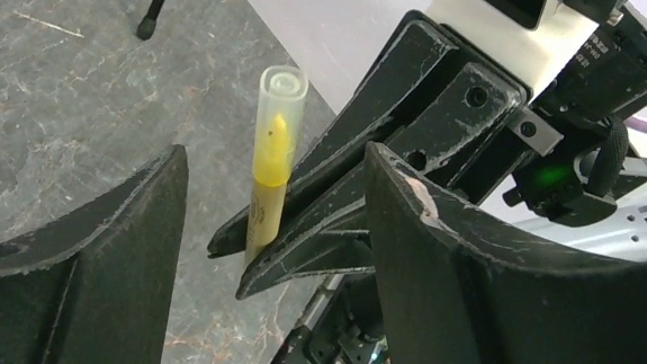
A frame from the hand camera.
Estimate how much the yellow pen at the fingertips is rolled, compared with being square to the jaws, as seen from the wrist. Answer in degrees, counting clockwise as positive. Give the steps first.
Ends: upper (287, 66); lower (258, 267)
Axis, lower to upper (right, down, forward): (0.17, -0.61, -0.78)
Fingers: (-0.06, -0.87, 0.49)
Result: 6
